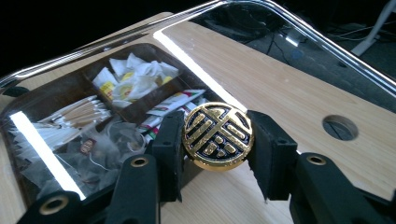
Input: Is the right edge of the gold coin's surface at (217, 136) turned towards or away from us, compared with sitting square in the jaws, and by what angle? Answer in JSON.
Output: {"direction": "towards", "degrees": 5}
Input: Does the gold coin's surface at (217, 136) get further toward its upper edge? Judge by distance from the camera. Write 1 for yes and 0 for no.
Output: 1
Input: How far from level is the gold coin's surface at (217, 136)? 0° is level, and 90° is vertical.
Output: 9°
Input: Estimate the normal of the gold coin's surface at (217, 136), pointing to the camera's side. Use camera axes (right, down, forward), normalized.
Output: (-0.08, -0.53, -0.84)
